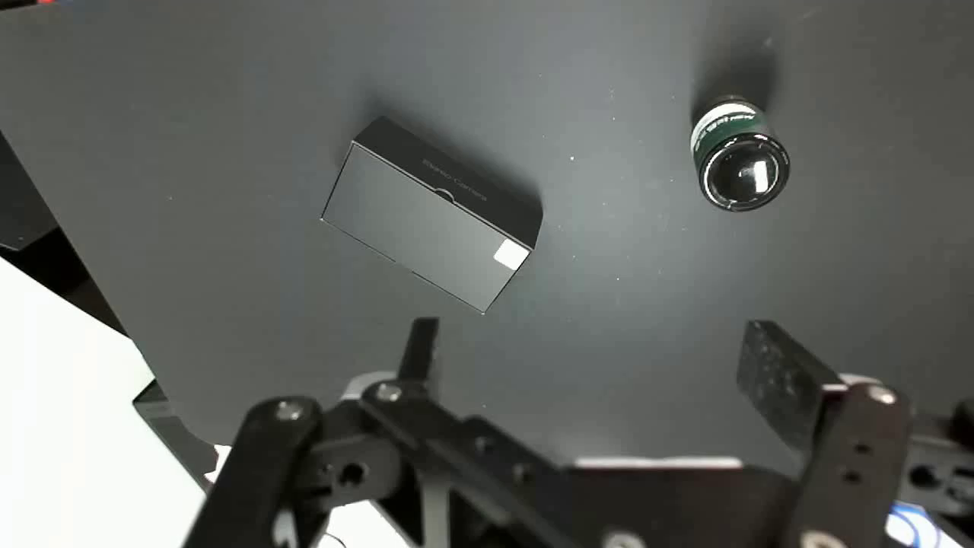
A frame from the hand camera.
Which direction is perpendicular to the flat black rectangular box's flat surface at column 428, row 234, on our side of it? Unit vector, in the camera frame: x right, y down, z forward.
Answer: (-0.21, 0.55, -0.81)
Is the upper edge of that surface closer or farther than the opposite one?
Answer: Closer
